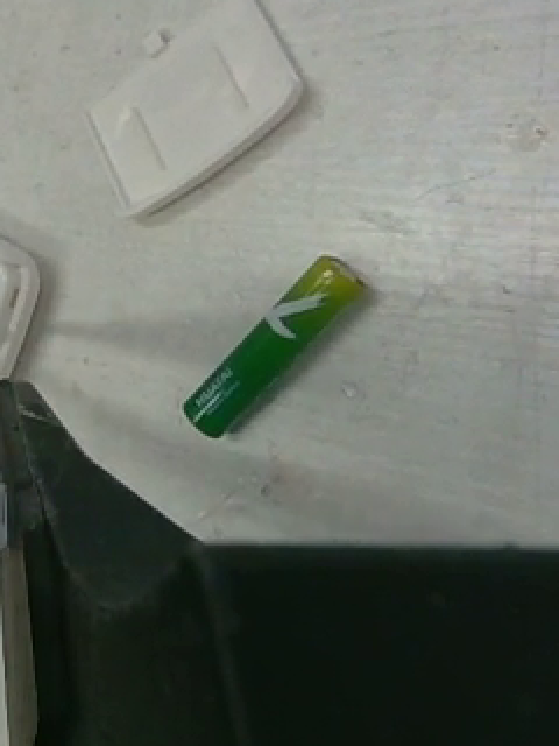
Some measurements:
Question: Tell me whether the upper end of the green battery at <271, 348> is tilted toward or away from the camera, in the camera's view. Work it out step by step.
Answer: Ends: upper <347, 265>; lower <197, 428>
Axis, lower to upper (right, down, forward): x=0.64, y=-0.71, z=-0.29
Result: toward

